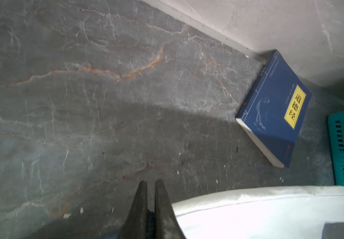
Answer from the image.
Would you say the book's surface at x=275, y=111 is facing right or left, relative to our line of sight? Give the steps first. Normal (right, down, forward): x=0.43, y=-0.10, z=-0.90
Result: Right
